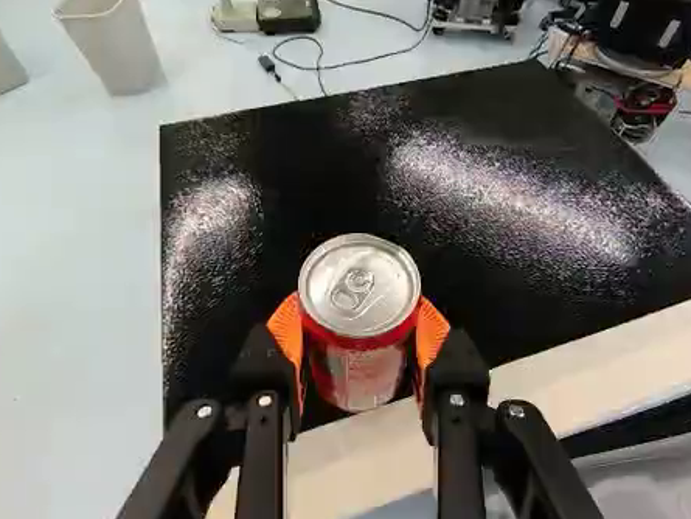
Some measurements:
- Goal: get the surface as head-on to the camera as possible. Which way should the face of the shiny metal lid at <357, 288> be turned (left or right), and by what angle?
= turn it 1 degree right
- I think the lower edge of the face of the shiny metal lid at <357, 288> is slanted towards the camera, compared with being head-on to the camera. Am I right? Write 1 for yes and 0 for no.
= 1
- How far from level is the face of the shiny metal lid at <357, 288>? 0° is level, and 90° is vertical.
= 1 degree
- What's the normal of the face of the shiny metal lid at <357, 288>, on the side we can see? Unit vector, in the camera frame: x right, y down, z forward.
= [-0.04, -0.55, -0.83]
